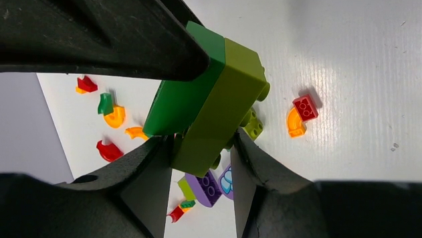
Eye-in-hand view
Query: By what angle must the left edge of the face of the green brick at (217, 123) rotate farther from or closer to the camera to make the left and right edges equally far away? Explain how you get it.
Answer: Normal (right, down, forward): [-0.02, 0.63, -0.77]
Result: 0°.
